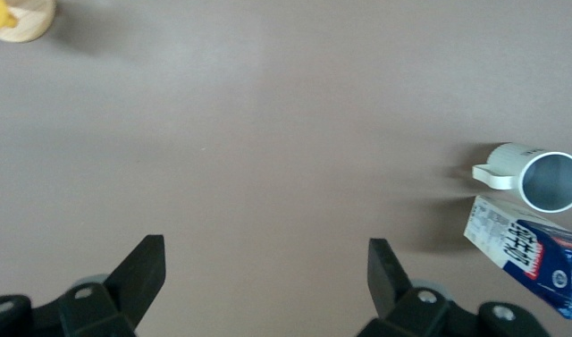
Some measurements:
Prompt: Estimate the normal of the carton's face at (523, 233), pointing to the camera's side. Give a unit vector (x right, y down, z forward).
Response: x=-0.97, y=-0.22, z=-0.03

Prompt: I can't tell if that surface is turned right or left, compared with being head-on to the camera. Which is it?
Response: Left

